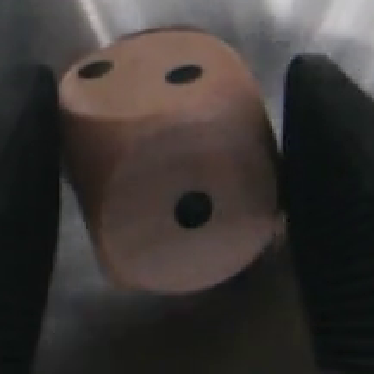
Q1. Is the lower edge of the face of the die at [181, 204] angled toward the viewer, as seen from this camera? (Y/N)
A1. N

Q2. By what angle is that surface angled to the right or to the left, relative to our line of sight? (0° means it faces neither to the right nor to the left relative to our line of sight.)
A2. right by 16°

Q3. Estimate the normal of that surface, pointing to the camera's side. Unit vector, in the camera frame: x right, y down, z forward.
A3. [0.24, 0.48, -0.84]

